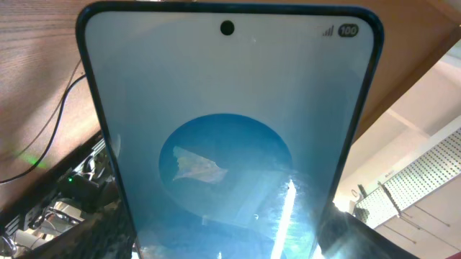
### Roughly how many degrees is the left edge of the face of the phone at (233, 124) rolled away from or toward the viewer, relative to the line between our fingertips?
1 deg away

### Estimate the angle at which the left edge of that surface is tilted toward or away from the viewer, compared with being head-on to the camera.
0 deg

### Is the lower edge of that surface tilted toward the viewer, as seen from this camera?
no

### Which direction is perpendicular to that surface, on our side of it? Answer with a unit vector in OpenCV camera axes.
(-0.02, 0.43, -0.90)

